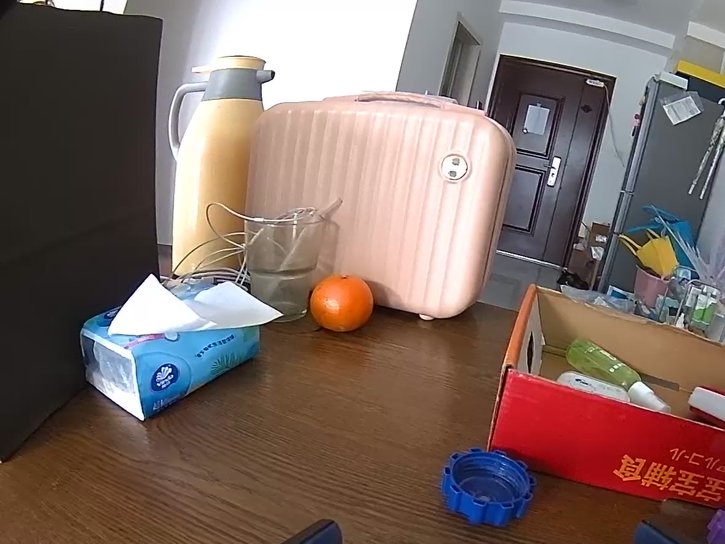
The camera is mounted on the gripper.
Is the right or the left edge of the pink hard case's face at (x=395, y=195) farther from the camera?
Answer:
Left
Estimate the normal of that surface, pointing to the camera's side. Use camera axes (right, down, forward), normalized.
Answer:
x=-0.39, y=0.23, z=-0.89
